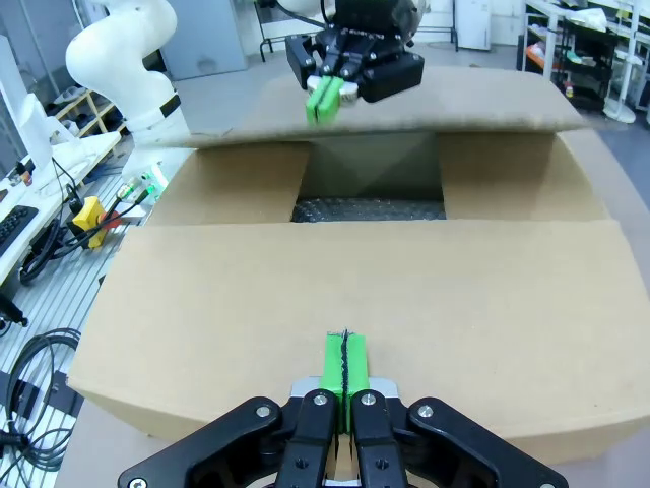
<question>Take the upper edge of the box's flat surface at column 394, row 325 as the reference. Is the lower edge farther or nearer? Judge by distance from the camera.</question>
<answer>nearer</answer>
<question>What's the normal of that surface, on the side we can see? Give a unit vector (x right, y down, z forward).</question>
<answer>(-0.14, -0.67, -0.73)</answer>
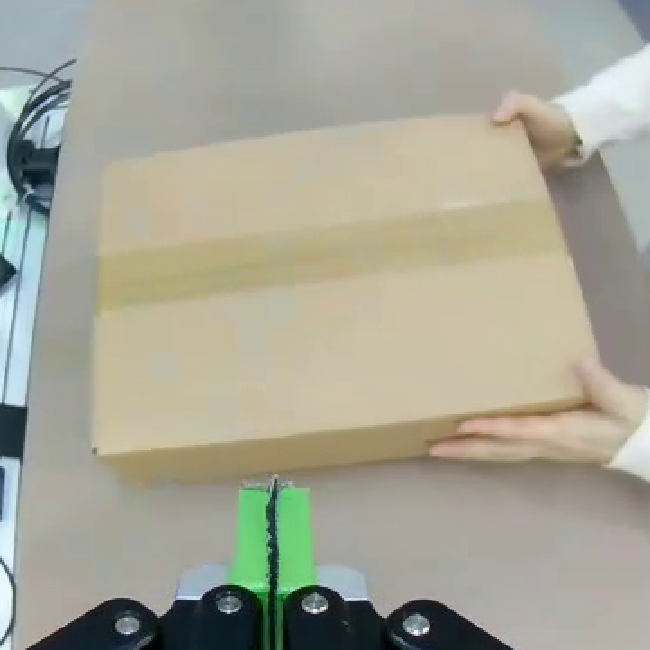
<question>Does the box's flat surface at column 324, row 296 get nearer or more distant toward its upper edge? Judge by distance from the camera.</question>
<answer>more distant</answer>
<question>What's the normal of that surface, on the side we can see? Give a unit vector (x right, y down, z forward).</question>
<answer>(0.01, -0.44, -0.90)</answer>
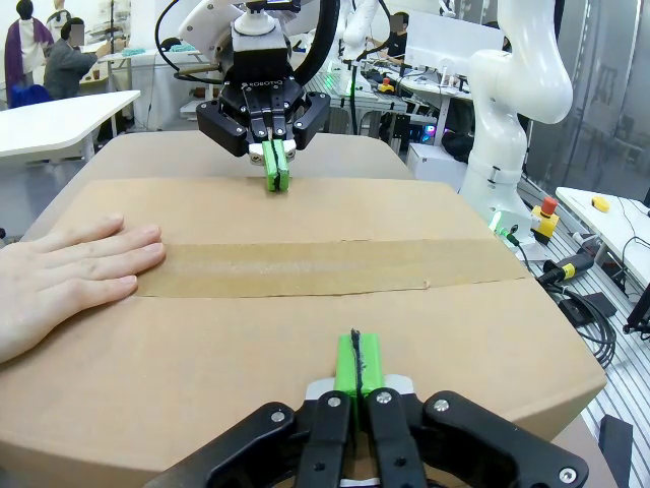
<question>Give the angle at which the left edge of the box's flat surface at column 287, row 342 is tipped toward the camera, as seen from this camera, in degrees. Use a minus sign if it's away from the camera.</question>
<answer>2</answer>
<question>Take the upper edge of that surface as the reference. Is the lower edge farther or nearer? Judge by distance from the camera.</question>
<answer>nearer</answer>
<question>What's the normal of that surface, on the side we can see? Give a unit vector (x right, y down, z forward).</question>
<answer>(0.09, -0.85, -0.53)</answer>
